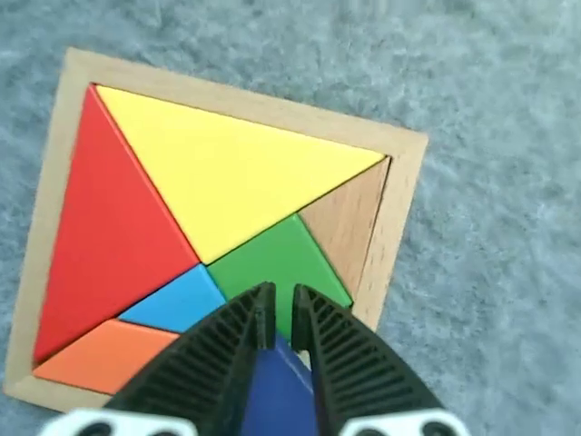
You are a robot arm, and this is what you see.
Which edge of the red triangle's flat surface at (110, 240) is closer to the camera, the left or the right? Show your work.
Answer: Normal (right, down, forward): [-0.10, 0.03, -0.99]
Result: right
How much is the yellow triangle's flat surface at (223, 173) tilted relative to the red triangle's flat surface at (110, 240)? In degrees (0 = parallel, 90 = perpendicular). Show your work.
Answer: Normal (right, down, forward): [-0.05, 0.00, -1.00]
Other normal: [-0.10, 0.03, -0.99]
Result: 3 deg
